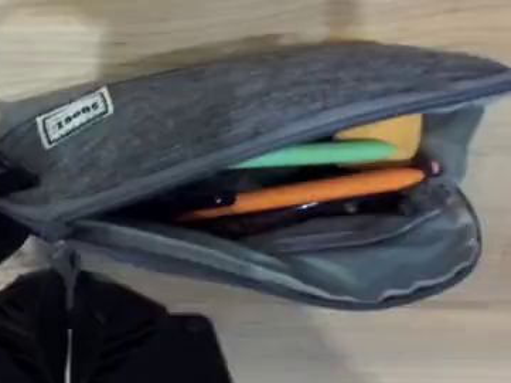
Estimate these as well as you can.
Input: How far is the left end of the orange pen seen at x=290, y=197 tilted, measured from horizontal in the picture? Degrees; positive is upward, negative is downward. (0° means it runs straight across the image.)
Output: -10
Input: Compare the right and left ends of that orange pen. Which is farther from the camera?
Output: right
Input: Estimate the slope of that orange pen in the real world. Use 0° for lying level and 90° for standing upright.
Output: 0°
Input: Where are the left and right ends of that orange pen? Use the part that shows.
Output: x=177, y=217 and x=425, y=172
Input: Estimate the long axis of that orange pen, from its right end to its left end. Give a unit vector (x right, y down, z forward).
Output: (-0.96, 0.17, -0.23)
